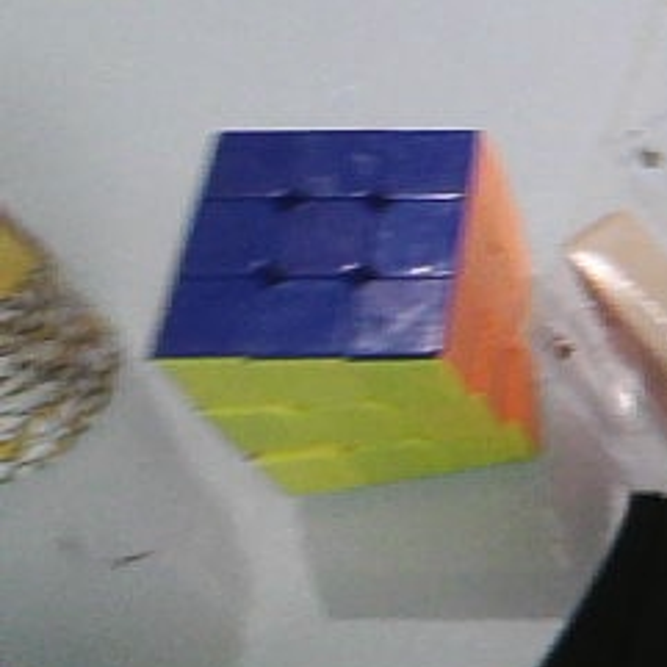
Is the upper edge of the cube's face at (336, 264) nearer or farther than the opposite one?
Farther.
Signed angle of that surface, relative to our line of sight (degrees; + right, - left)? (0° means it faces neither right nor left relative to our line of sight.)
-22
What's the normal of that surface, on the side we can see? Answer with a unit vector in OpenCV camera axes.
[-0.33, -0.49, -0.81]
